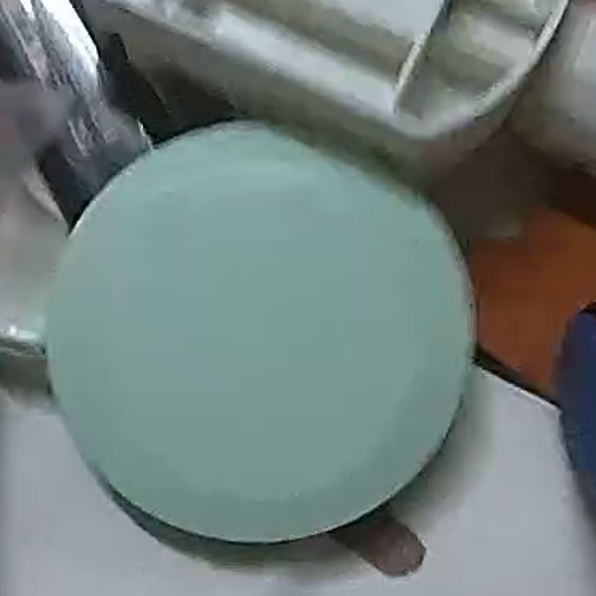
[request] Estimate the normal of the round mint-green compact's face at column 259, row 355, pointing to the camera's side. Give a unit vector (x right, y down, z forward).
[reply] [-0.04, -0.07, -1.00]
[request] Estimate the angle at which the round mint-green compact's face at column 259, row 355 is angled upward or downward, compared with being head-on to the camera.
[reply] Up by 1°
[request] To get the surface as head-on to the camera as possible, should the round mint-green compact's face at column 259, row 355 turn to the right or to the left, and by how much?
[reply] Turn it right by 5°
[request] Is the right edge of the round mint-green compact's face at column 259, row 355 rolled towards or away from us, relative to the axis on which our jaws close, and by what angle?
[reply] Towards by 4°
